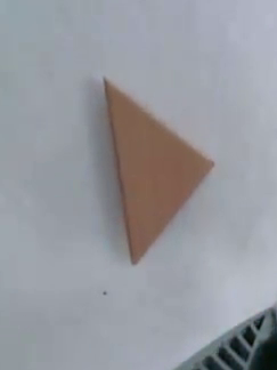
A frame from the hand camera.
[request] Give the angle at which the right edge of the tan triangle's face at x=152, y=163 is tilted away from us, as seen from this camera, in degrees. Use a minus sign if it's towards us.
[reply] -8
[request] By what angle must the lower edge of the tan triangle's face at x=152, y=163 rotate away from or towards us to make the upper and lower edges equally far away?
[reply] turn it 2° away from us
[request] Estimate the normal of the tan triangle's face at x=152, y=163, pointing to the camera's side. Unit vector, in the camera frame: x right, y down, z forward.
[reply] x=-0.16, y=0.00, z=-0.99
